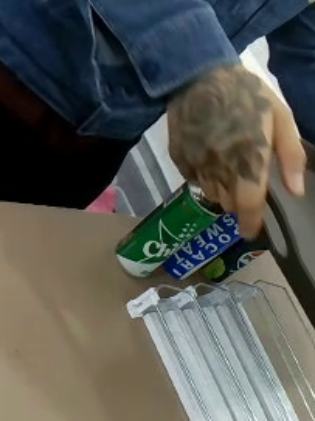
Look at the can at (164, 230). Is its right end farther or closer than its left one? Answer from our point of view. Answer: closer
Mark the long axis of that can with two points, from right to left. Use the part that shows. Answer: (206, 194) and (123, 268)
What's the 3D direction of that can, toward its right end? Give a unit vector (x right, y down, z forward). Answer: (0.62, -0.58, -0.53)
